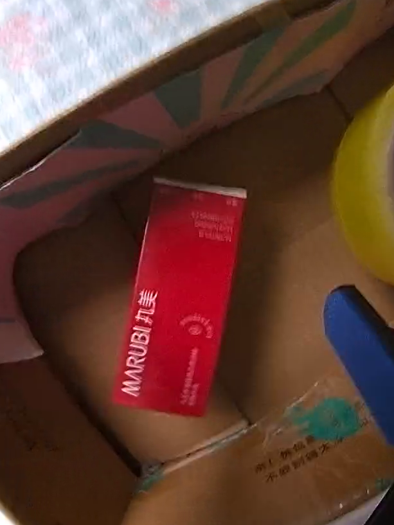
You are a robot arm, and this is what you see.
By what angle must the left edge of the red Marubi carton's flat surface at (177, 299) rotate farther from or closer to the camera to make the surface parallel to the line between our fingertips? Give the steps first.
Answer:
Normal (right, down, forward): [0.04, 0.07, -1.00]
Line between the fingertips: [0.99, -0.01, 0.11]
Result: Turn it closer to the camera by 4 deg.
